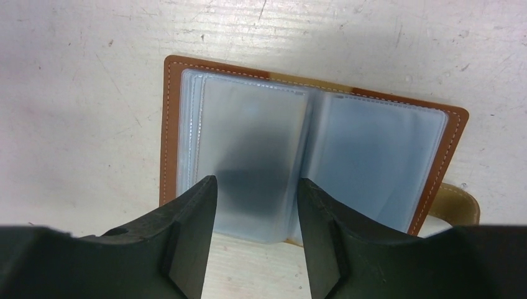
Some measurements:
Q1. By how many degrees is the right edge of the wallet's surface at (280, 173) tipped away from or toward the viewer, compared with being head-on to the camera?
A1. 4 degrees toward the viewer

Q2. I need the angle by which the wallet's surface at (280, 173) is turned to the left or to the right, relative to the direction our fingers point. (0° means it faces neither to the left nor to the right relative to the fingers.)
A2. 9 degrees to the left

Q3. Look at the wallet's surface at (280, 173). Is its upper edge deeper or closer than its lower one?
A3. Closer

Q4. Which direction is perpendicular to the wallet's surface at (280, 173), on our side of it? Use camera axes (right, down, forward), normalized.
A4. [-0.12, 0.29, -0.95]

